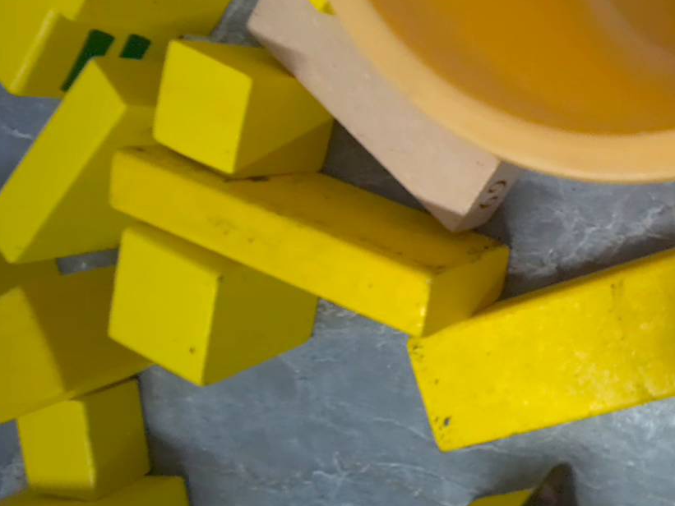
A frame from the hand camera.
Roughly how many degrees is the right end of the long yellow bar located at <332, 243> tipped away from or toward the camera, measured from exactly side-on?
toward by 39°
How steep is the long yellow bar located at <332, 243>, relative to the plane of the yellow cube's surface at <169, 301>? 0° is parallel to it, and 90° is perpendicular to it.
3°
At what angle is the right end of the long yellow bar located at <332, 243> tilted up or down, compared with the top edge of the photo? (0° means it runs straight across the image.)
down by 20°
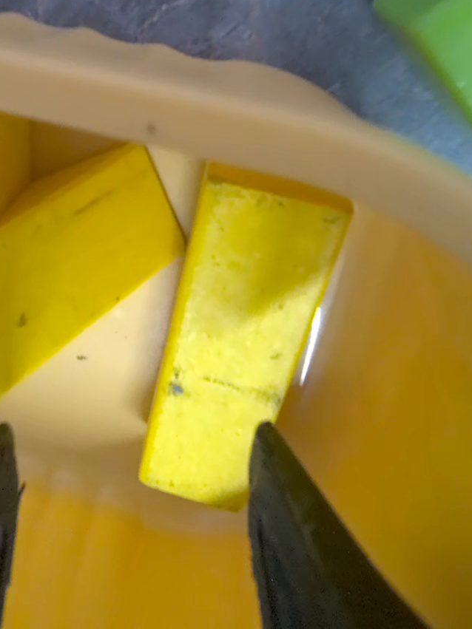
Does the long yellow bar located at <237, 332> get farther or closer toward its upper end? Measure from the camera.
closer
